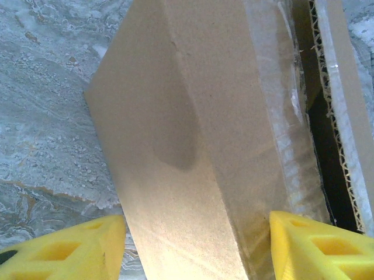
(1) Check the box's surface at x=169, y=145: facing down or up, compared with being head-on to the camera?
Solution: Down.
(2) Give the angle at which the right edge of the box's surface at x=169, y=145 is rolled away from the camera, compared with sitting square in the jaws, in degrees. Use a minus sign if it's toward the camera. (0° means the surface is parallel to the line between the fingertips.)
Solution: -53
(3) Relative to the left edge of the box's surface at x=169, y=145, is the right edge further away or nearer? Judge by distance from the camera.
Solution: Nearer.
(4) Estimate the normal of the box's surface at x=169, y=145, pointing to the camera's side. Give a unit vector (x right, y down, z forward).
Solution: [-0.81, 0.28, -0.52]
